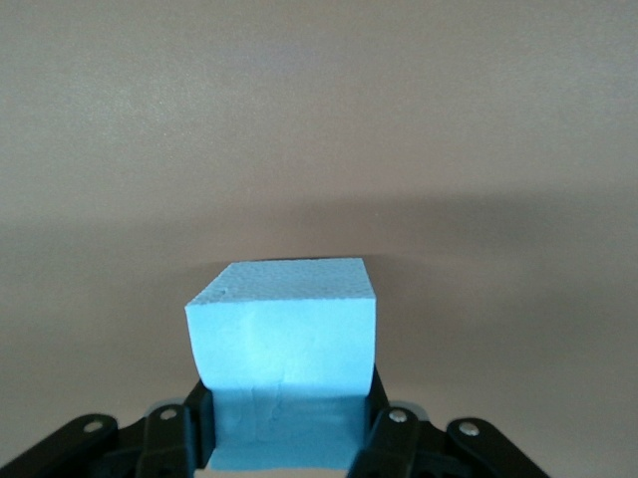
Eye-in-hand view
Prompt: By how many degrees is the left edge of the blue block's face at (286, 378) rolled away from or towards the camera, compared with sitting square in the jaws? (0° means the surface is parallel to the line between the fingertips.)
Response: 0 degrees.

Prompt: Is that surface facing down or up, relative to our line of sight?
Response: Down.

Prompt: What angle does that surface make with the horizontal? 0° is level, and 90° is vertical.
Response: 2 degrees.

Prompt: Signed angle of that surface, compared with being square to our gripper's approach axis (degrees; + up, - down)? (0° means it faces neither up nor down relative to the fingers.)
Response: -4

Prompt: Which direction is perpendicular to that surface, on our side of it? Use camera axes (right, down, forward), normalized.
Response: x=0.00, y=0.18, z=-0.98

